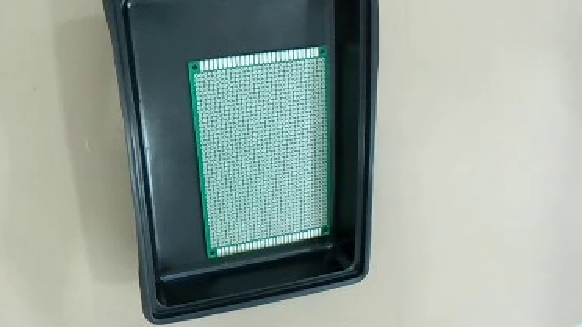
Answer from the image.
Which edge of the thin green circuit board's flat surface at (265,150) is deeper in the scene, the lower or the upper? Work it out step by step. Normal (right, down, forward): [0.37, 0.35, -0.86]
Result: The lower edge
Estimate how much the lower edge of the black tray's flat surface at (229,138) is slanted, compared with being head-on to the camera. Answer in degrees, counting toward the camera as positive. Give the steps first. Normal (right, down, forward): [0.37, 0.35, -0.86]
Result: -18
